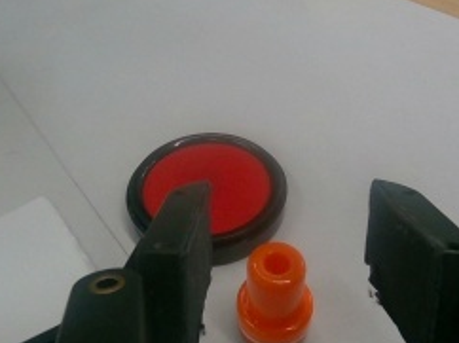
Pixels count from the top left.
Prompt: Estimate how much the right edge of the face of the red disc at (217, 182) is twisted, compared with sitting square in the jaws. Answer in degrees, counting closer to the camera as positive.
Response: 1

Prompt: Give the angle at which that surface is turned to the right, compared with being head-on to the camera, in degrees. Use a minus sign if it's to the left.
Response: -5

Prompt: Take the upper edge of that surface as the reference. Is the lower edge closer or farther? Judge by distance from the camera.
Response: Closer

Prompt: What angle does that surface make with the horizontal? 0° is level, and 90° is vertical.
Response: 1 degree

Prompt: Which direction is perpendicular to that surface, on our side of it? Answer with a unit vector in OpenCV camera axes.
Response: [-0.04, -0.72, -0.69]

